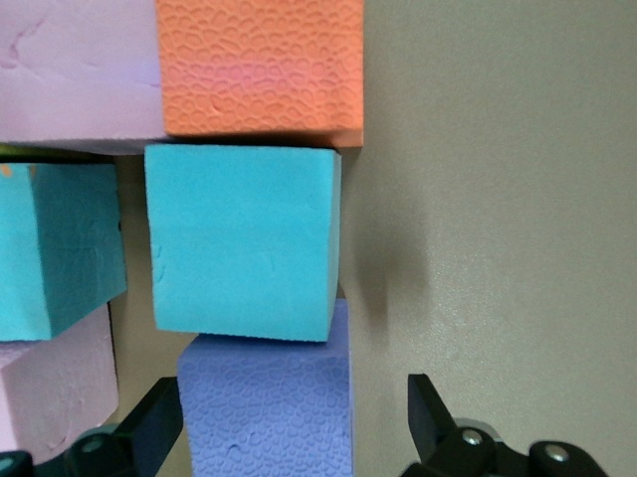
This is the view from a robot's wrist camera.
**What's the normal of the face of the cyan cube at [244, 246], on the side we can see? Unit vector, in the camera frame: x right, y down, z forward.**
(-0.08, 0.18, -0.98)

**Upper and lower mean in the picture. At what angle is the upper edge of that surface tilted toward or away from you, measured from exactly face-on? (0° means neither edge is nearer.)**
12° toward

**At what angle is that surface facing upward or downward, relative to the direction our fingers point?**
4° down

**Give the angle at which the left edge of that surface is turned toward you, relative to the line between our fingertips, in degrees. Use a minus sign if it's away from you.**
-5

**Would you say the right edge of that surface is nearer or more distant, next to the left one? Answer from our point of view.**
nearer

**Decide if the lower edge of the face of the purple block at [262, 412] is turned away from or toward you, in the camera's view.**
away

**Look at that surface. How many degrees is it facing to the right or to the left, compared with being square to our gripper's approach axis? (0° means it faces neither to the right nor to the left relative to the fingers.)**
3° left

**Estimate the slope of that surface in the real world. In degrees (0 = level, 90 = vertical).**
2°

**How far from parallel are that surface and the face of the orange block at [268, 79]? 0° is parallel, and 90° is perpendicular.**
3°

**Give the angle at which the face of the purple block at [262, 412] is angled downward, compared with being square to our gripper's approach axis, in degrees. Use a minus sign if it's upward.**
3

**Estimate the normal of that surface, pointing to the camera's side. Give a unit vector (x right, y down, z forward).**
(-0.04, 0.17, -0.98)

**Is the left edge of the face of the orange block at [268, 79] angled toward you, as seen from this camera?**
no

